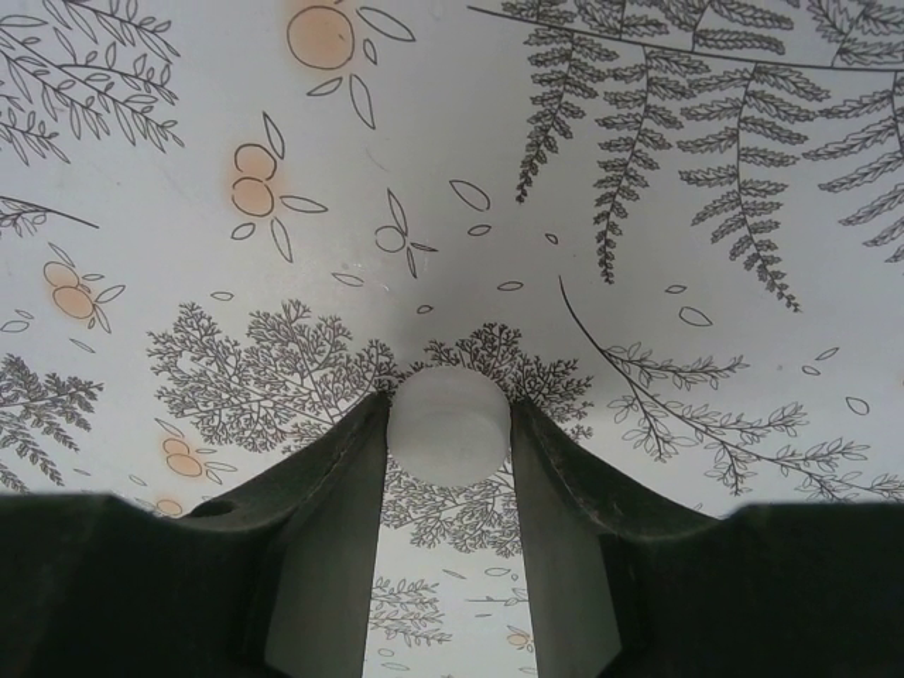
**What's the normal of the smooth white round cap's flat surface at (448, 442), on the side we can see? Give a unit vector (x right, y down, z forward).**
[-0.01, 0.51, -0.86]

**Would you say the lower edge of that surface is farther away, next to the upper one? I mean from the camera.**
Yep

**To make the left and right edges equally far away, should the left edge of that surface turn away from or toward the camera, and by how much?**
Turn it 1° toward the camera

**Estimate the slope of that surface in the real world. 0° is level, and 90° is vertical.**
6°

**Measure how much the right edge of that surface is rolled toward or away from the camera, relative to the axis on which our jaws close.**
0°

